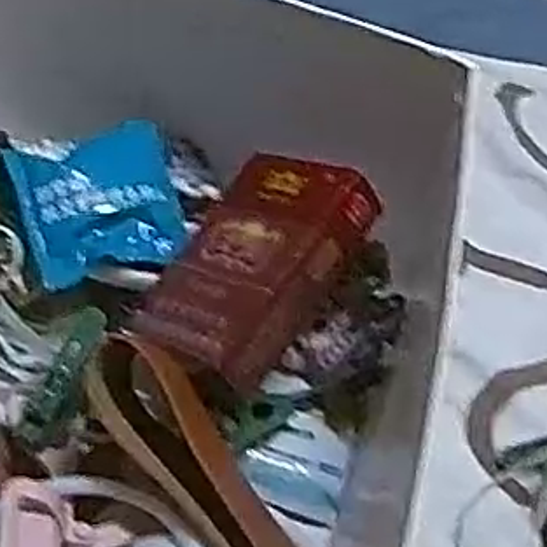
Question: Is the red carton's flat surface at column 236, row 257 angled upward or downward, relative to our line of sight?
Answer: Up.

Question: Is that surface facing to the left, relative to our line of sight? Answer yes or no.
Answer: Yes.

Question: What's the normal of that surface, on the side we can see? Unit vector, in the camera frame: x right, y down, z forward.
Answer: [-0.48, -0.61, -0.63]

